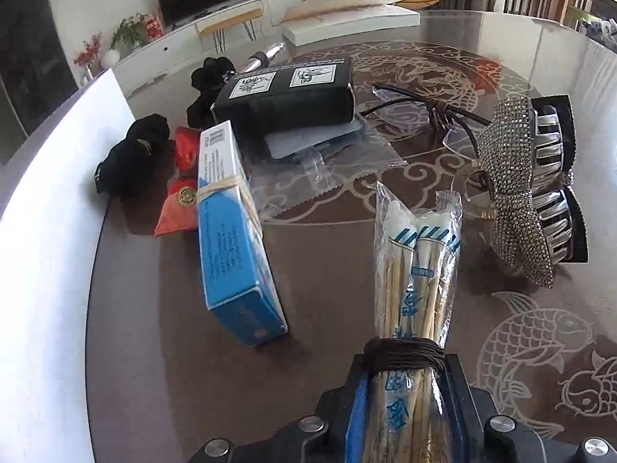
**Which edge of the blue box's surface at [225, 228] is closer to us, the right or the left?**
The right edge.

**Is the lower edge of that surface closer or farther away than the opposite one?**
Closer.

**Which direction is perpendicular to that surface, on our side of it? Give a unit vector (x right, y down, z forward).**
x=-0.21, y=-0.65, z=-0.73

